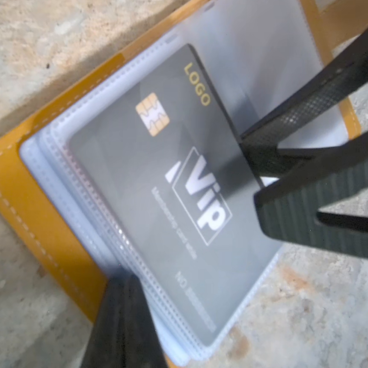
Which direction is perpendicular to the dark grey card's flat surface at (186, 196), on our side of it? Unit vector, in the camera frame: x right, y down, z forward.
(0.60, 0.12, -0.79)
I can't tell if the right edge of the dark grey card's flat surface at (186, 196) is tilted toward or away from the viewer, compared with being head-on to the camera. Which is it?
away
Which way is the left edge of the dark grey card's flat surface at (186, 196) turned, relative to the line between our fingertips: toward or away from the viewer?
toward
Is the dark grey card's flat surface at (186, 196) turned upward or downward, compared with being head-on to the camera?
down
